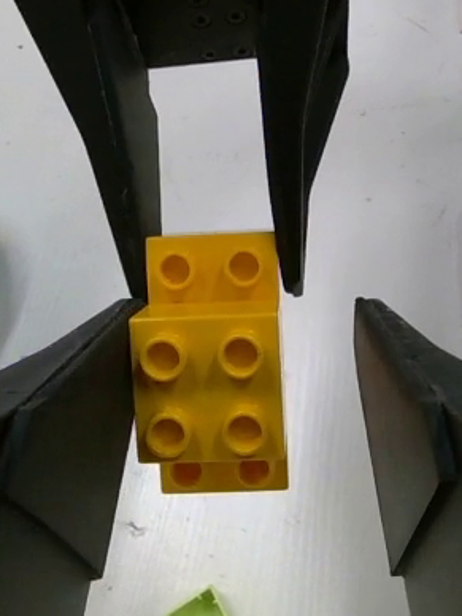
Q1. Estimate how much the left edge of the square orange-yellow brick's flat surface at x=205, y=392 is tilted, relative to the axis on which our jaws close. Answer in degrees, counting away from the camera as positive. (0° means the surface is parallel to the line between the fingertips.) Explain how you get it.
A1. Normal (right, down, forward): x=-0.12, y=0.18, z=-0.98
Line between the fingertips: x=1.00, y=0.00, z=-0.07
Result: 3

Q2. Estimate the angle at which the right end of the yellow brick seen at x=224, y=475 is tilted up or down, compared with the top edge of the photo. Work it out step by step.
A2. Ends: right x=287, y=473; left x=160, y=477
Result: 2 degrees up.

